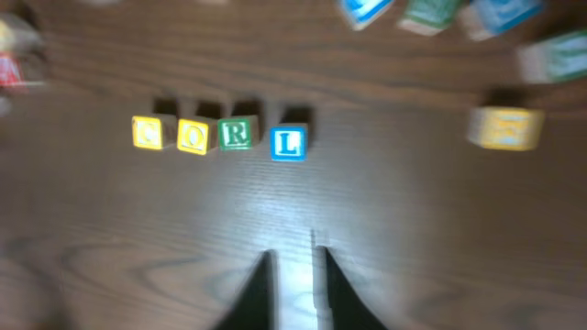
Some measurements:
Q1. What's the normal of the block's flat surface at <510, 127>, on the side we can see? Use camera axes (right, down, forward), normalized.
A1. (-0.21, 0.30, -0.93)

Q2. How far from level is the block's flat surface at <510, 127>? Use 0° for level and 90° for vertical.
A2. 4 degrees

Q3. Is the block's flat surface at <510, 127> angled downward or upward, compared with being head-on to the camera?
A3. downward

